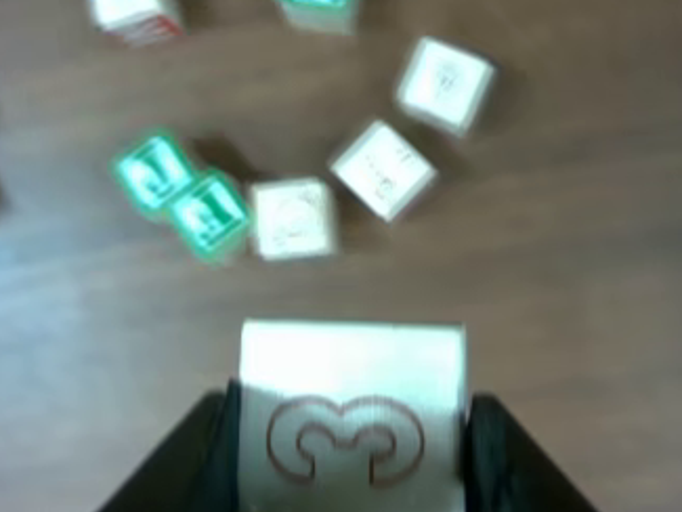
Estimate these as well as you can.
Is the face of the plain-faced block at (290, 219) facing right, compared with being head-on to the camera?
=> No.
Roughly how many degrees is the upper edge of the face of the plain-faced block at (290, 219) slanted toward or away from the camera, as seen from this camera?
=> Away from the camera by 6°.
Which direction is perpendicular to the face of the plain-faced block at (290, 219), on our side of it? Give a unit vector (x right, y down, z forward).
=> [-0.10, -0.04, -0.99]
